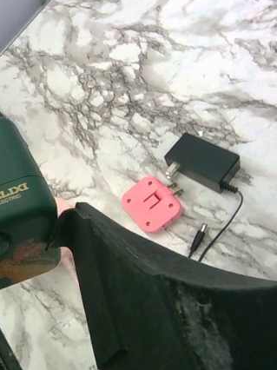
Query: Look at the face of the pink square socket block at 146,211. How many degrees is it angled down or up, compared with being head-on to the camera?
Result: 15° up
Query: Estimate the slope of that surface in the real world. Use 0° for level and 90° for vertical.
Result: 4°
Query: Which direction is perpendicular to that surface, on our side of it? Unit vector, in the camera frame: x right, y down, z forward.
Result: x=-0.30, y=-0.31, z=-0.90
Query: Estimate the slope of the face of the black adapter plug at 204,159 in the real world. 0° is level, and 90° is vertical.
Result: 3°
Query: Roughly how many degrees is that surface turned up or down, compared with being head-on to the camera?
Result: 28° up
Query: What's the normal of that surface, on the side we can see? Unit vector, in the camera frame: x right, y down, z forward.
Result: x=-0.22, y=-0.41, z=-0.89
